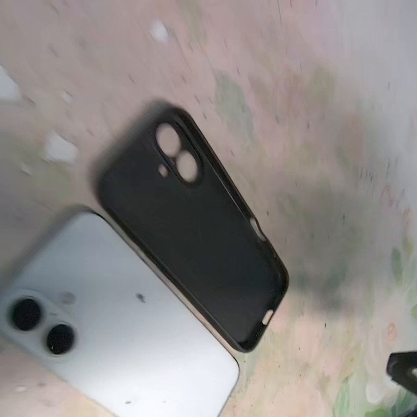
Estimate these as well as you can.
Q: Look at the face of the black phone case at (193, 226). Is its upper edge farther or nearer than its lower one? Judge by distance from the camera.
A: Farther.
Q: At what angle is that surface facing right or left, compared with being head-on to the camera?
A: Right by 34°.
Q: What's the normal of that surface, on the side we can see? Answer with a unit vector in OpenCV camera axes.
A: (0.60, -0.17, -0.78)
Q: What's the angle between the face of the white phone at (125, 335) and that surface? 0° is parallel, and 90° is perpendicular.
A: 0°.
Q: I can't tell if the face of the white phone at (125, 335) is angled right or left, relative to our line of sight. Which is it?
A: Right.
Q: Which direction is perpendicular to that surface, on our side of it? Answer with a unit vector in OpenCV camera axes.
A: (0.60, -0.17, -0.78)
